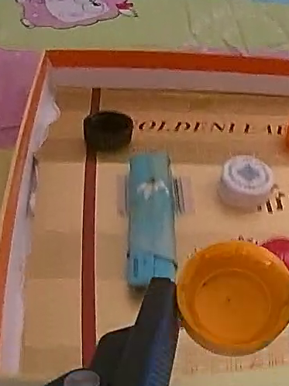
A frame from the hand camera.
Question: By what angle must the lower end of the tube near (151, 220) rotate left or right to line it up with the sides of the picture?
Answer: Turn it left by 1 deg

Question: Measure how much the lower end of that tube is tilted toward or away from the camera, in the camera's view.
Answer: Toward by 39 deg

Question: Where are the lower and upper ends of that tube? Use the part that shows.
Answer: (152, 288) and (150, 151)

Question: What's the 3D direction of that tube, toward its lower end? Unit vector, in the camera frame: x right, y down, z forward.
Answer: (0.00, 0.76, -0.65)

